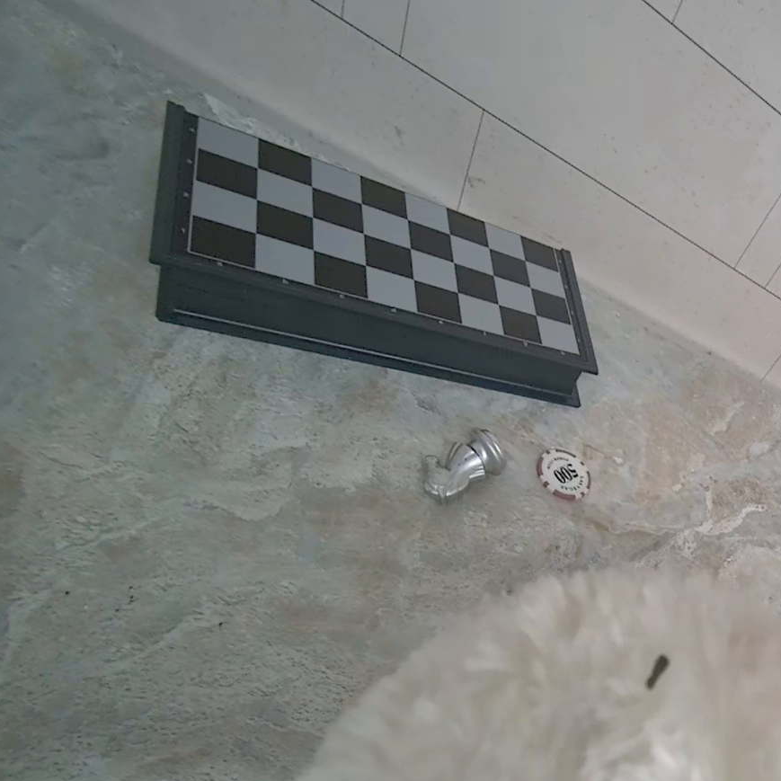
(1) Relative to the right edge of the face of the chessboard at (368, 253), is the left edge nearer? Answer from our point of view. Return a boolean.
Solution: True
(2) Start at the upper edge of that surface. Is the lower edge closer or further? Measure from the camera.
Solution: Closer
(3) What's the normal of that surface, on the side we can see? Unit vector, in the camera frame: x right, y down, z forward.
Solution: [0.19, -0.65, -0.74]
